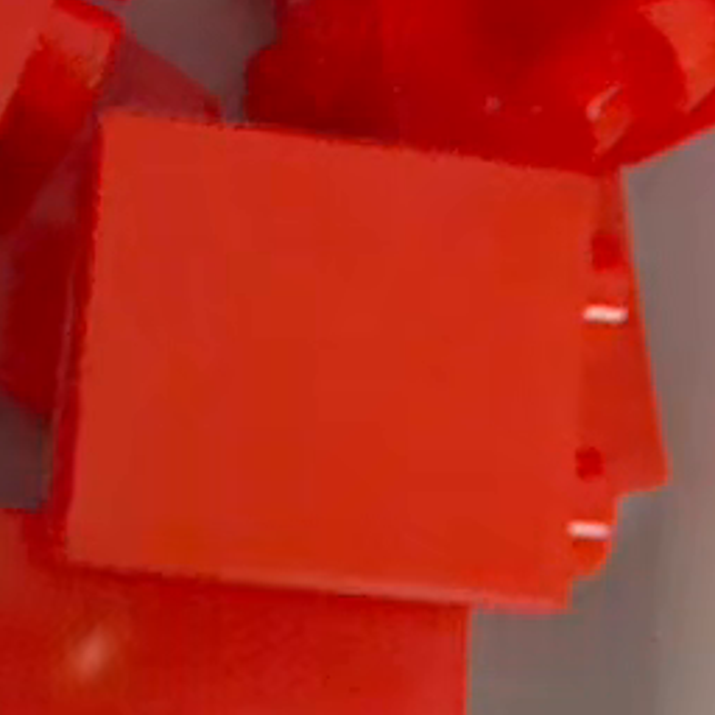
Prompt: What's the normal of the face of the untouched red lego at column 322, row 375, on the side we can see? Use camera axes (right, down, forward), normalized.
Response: [0.27, -0.10, -0.96]

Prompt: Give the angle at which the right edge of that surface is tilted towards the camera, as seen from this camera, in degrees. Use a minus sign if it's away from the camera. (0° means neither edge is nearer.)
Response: -14

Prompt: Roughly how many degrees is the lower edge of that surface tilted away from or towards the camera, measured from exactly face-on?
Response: 5° towards the camera

